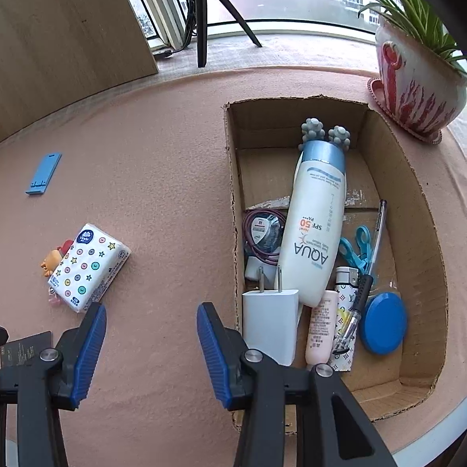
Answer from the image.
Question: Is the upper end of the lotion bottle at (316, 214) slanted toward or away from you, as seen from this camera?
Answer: away

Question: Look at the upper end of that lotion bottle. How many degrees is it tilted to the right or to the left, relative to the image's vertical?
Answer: 8° right

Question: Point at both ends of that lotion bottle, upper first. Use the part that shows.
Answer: (321, 123) and (296, 302)

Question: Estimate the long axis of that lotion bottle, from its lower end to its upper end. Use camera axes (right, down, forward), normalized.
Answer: (0.30, -0.88, 0.35)

